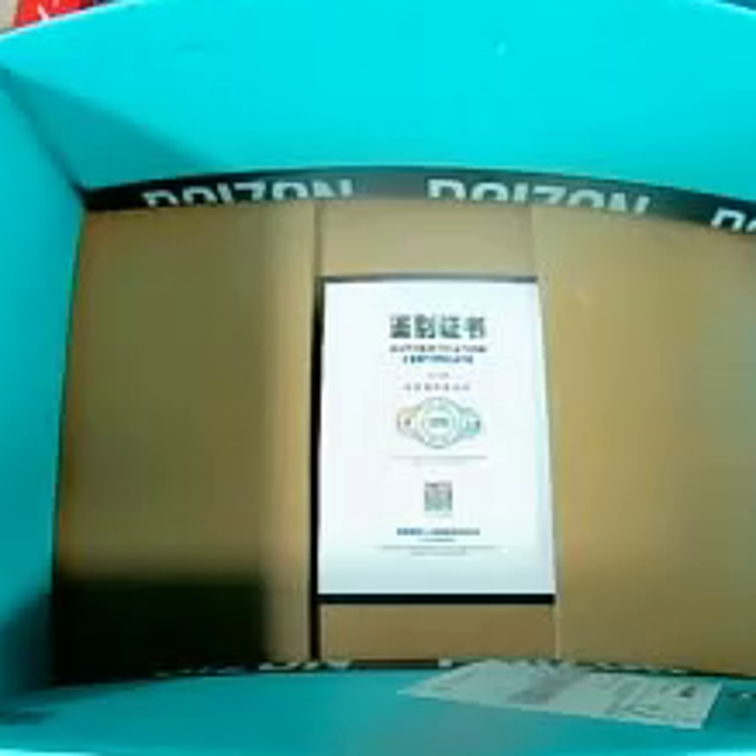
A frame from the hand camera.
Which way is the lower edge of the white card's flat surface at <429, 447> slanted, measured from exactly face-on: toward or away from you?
Toward
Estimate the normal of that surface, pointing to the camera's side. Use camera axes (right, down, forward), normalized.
(-0.06, -0.31, -0.95)
